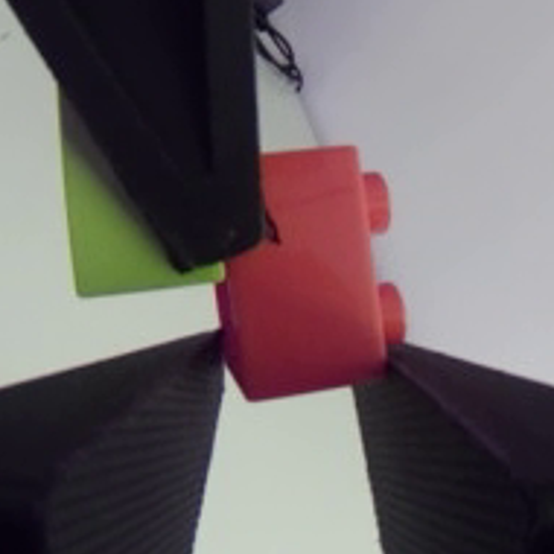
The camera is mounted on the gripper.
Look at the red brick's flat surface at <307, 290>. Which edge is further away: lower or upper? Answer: The lower edge
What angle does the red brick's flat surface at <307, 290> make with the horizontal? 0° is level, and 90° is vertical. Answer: 69°
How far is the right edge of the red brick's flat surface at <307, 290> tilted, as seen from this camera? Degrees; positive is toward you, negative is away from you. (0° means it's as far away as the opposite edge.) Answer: -5
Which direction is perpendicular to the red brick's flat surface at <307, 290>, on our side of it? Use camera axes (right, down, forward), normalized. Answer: (0.04, 0.21, -0.98)
